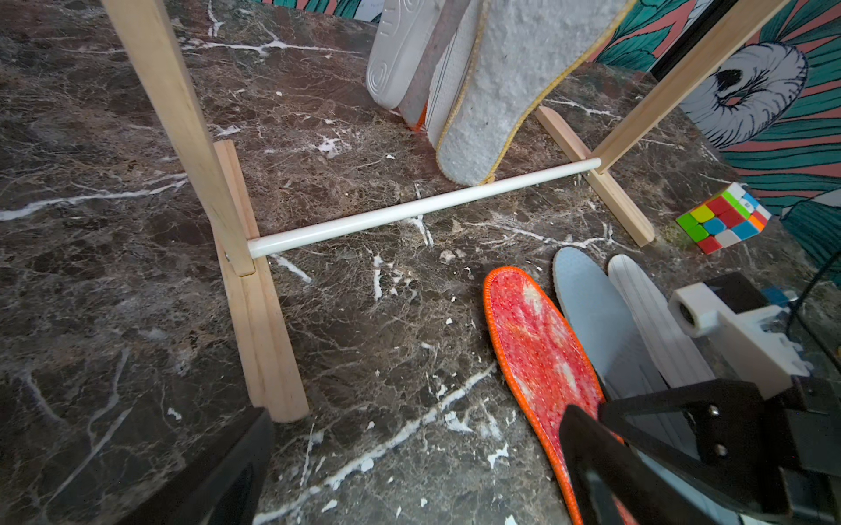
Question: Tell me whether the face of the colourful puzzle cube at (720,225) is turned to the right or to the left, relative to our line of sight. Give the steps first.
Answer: Normal (right, down, forward): [-0.81, 0.34, -0.48]
Result: Left

